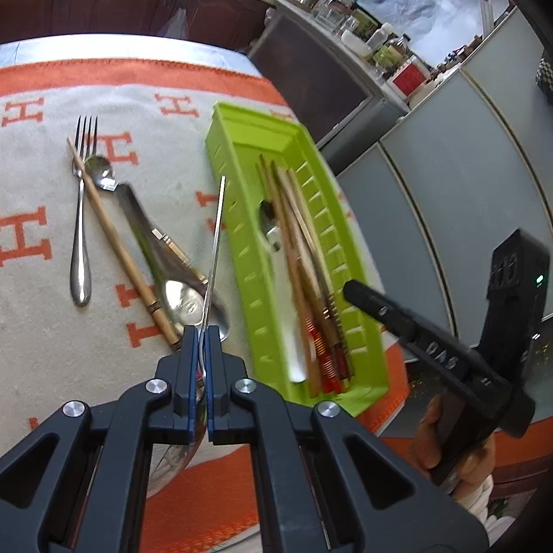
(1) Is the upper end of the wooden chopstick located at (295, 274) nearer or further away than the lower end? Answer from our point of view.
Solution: further away
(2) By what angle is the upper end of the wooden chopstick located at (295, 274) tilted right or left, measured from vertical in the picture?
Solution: 12° left
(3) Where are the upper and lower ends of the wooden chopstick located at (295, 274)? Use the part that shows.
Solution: (263, 153) and (313, 397)
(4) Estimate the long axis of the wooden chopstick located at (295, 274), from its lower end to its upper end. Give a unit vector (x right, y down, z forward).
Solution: (-0.18, -0.94, 0.30)
